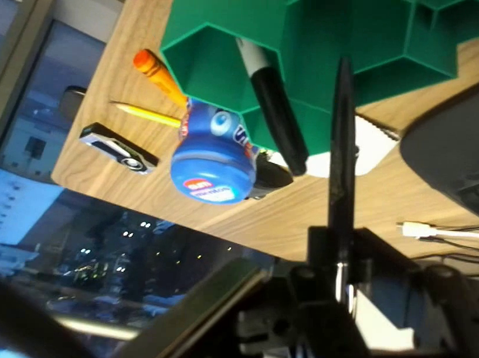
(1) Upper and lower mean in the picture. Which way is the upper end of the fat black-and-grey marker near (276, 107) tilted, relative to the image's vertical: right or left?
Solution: left
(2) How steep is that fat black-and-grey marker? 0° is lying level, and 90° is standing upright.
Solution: 55°
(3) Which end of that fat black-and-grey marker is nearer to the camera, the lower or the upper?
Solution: lower
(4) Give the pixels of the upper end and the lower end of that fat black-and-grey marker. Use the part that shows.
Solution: (246, 34) and (304, 174)
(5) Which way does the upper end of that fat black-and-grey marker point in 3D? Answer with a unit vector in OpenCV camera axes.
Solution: x=-0.36, y=-0.92, z=0.18
